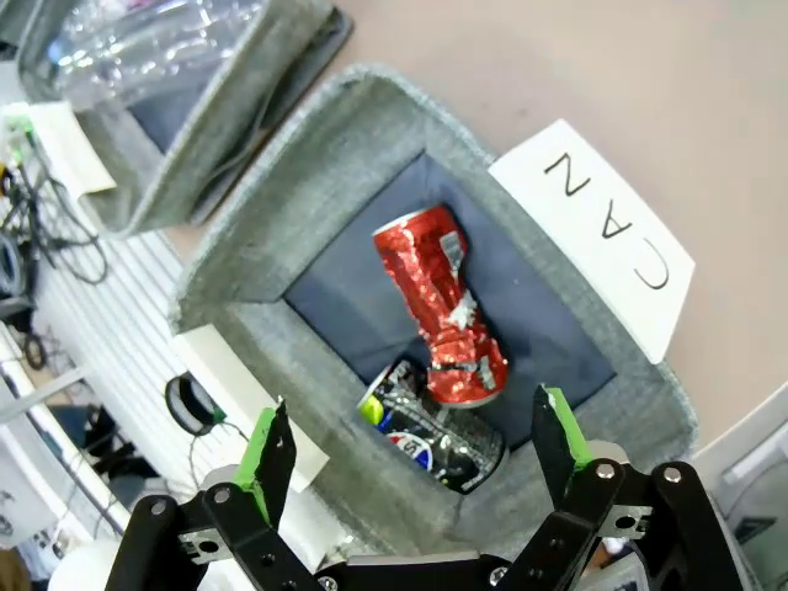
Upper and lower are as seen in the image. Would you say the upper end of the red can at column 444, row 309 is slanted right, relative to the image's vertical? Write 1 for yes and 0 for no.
0
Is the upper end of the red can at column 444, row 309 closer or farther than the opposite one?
closer
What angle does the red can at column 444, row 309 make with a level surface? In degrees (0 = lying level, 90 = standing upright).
2 degrees
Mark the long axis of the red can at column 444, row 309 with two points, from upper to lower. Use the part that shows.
column 409, row 214 and column 479, row 405
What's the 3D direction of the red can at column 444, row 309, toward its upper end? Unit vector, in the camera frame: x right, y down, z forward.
x=-0.36, y=-0.92, z=-0.15
